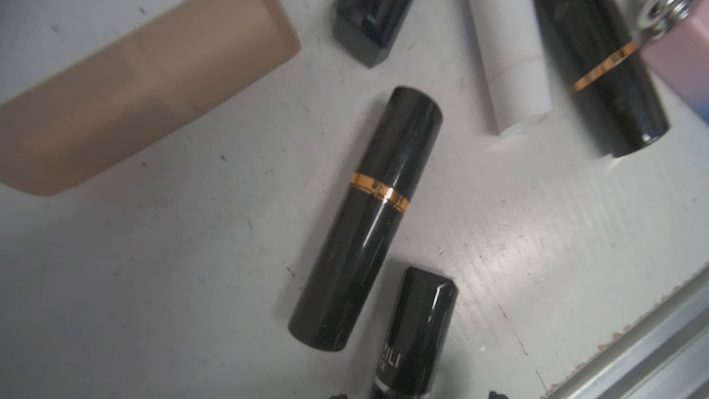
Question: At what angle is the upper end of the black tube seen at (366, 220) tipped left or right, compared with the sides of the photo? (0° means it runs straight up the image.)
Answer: 23° right.

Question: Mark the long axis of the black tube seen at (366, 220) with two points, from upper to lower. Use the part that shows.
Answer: (421, 92) and (314, 347)

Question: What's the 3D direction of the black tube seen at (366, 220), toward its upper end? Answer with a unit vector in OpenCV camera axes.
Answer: x=0.41, y=-0.91, z=0.04

